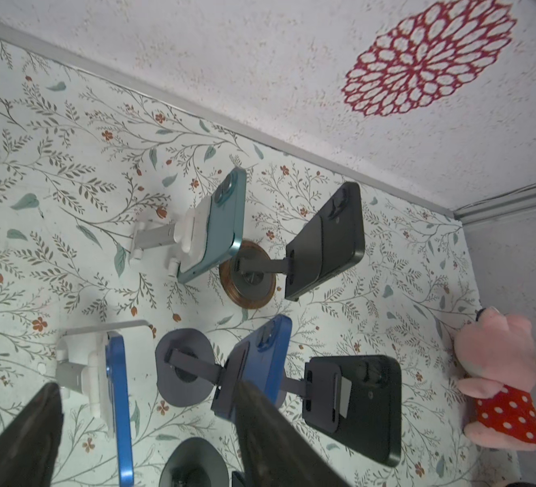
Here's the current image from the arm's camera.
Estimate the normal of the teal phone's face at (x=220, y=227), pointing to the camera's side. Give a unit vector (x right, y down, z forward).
x=-0.82, y=-0.21, z=-0.53
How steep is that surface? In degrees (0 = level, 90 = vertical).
85°.
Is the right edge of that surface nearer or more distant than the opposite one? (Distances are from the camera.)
Nearer.
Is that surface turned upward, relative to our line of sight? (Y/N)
Y
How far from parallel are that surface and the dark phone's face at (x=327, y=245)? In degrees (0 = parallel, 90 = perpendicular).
18°.
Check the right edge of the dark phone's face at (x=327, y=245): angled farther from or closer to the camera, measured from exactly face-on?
Closer to the camera.
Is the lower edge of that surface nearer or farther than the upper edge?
Nearer.
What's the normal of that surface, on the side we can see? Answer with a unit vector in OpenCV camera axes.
x=-0.96, y=-0.15, z=-0.25
